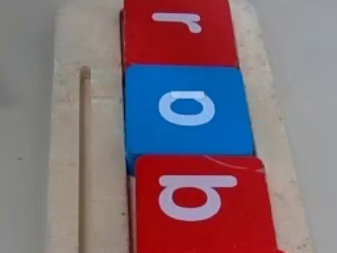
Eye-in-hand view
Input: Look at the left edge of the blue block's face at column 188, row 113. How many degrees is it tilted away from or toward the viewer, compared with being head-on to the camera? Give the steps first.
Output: Normal (right, down, forward): (0.05, -0.69, -0.72)
Result: Toward by 7 deg.
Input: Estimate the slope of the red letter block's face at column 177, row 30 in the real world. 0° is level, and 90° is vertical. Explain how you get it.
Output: Normal (right, down, forward): (0.06, -0.69, -0.73)
Up: (0.06, -0.71, -0.70)
Result: 2 deg.
